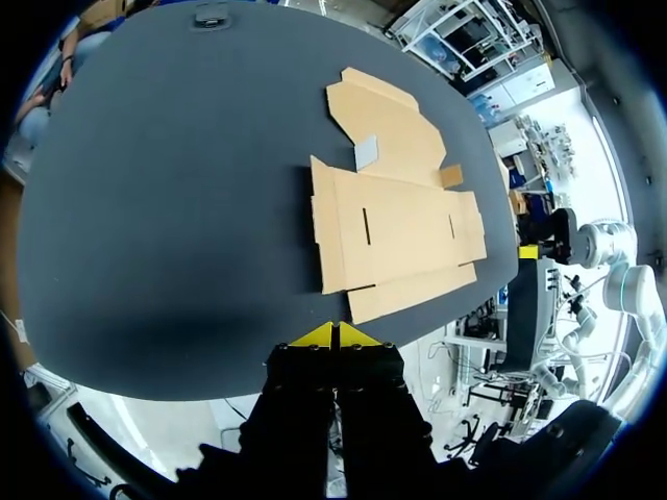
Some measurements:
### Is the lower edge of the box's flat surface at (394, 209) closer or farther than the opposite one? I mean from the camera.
closer

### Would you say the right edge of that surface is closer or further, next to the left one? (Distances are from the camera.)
further

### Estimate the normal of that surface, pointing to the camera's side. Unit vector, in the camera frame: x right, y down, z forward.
[0.46, -0.12, -0.88]

